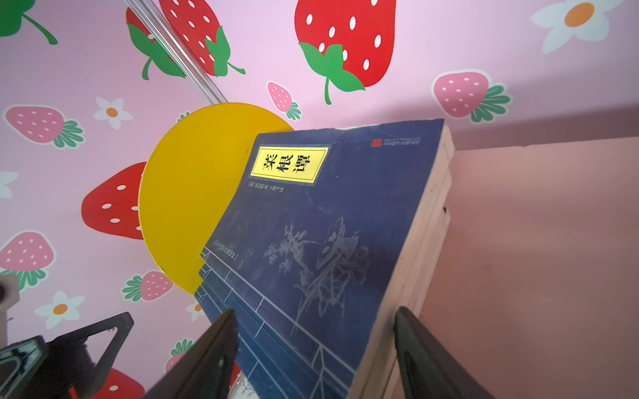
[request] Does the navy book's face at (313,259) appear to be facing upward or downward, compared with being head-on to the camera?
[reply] Up
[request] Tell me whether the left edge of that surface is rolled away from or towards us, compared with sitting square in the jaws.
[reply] Away
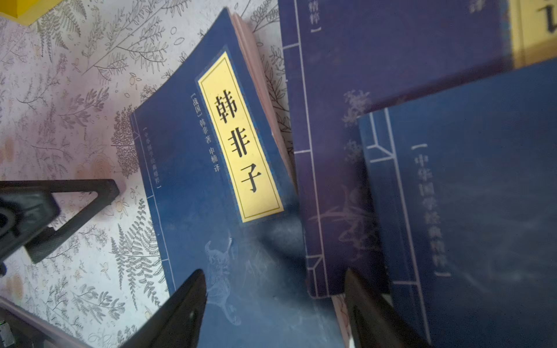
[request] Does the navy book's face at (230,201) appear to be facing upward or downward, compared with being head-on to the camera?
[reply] Down
